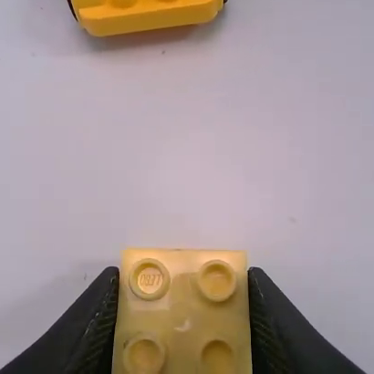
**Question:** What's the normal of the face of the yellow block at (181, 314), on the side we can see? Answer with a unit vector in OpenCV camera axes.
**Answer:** x=-0.05, y=-0.30, z=-0.95

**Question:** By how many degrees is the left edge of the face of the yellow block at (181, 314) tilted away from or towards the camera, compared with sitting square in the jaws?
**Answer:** 4 degrees away from the camera

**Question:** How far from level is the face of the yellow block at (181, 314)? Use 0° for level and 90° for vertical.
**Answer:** 2 degrees

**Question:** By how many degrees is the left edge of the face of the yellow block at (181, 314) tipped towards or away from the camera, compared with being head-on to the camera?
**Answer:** 4 degrees away from the camera

